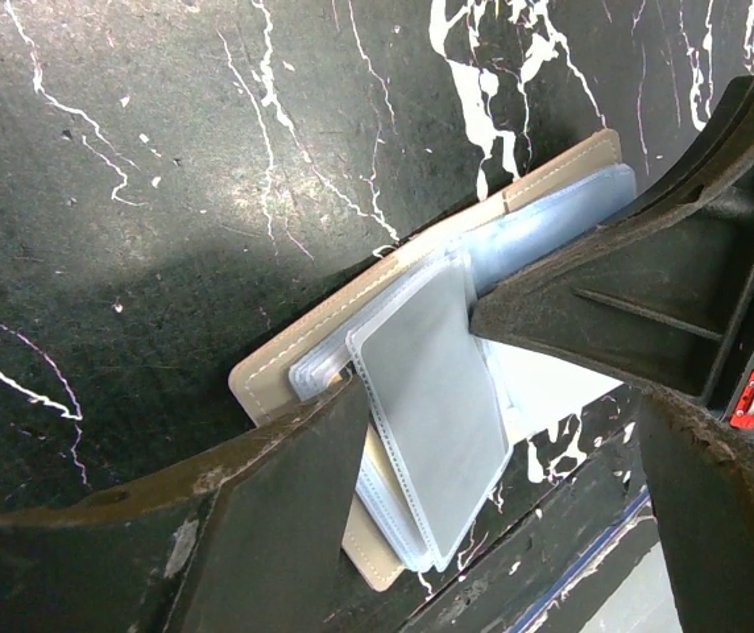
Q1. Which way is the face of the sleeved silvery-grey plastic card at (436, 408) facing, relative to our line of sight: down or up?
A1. down

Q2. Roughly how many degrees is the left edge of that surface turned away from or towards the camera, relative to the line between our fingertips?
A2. 57° towards the camera

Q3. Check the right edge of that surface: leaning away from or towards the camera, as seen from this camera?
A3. away from the camera

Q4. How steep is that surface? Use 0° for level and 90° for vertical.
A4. 15°

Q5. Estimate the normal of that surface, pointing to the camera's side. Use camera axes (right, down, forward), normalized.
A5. x=0.70, y=0.13, z=-0.70

